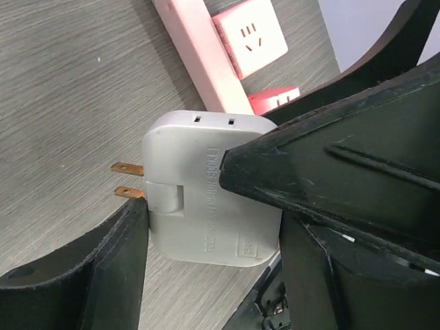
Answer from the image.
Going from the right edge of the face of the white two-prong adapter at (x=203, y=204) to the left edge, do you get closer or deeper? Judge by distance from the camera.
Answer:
Deeper.
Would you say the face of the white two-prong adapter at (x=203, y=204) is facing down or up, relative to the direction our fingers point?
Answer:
Up.
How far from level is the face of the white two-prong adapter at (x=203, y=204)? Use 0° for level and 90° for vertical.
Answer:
56 deg.
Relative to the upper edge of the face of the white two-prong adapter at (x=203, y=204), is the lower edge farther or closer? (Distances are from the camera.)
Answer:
Farther.
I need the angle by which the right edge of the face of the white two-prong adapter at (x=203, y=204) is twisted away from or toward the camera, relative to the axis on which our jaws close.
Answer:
7 deg toward the camera.
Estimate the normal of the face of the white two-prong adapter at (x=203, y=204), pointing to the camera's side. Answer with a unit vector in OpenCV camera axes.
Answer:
x=-0.12, y=0.42, z=-0.90
